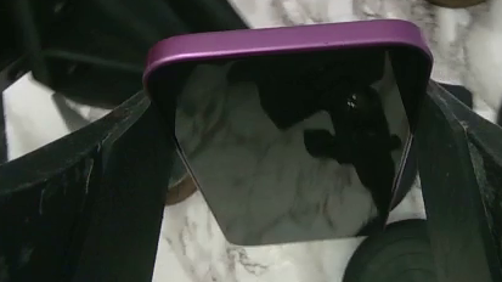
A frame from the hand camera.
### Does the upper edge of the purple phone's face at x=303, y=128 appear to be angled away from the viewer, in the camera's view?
Nope

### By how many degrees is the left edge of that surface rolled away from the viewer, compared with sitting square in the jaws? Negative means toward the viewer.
-4

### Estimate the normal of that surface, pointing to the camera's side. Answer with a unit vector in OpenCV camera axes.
[-0.01, 0.86, -0.50]

